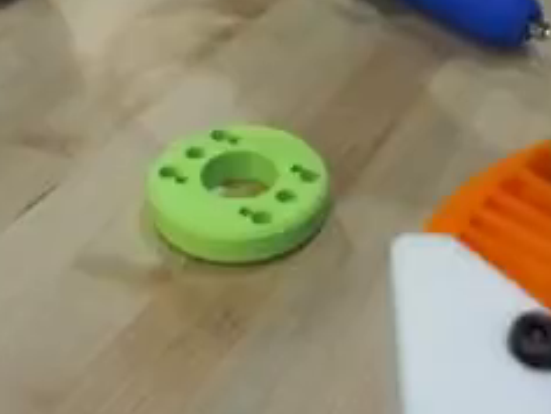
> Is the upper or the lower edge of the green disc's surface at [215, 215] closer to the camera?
Lower
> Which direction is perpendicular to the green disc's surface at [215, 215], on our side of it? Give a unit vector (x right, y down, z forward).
(-0.01, -0.75, -0.66)
